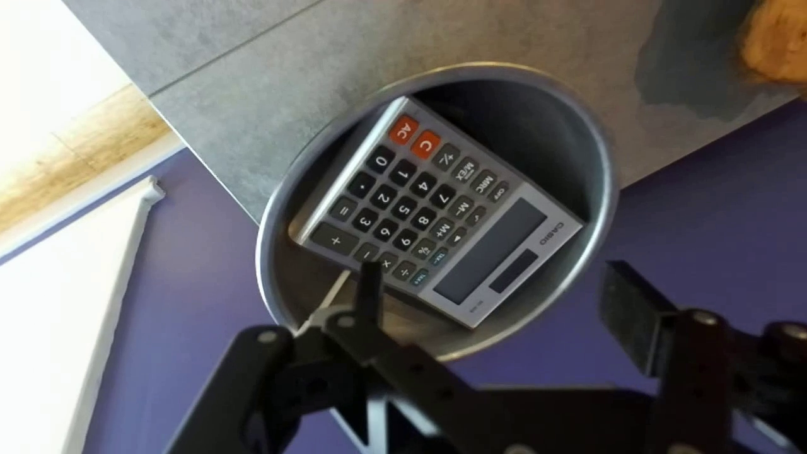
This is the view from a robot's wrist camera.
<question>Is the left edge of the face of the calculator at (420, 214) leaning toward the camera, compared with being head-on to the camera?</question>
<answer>yes</answer>
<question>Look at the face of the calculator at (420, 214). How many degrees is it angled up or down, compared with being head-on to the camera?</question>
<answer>35 degrees down</answer>
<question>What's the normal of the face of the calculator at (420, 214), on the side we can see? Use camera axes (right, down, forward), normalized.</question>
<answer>[0.19, 0.59, -0.79]</answer>
